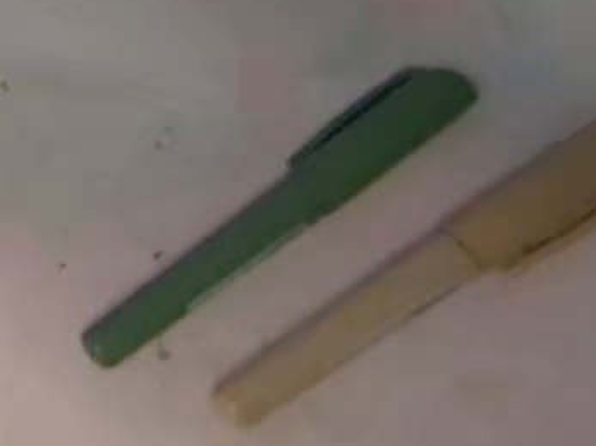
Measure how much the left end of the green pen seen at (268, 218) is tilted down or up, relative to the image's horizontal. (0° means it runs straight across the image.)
down by 38 degrees
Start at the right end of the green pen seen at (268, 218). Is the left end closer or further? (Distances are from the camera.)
closer
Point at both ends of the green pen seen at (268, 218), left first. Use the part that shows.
(89, 356) and (459, 71)
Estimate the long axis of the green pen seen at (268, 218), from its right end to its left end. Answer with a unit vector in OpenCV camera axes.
(-0.71, 0.63, -0.30)
